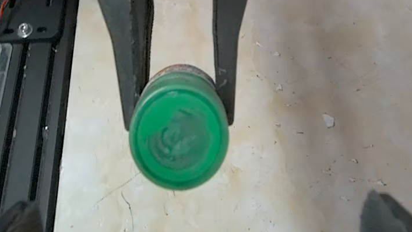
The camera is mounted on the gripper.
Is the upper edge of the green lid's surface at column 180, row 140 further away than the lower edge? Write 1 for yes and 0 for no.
0
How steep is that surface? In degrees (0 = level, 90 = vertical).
34°
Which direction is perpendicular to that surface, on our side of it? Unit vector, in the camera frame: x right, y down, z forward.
x=0.02, y=0.25, z=-0.97
